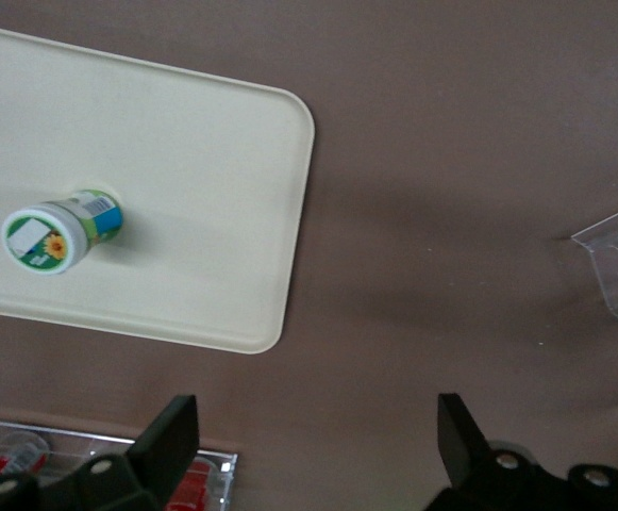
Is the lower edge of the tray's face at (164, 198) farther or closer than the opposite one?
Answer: farther
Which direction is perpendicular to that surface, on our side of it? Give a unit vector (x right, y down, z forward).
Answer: (-0.06, 0.35, -0.93)
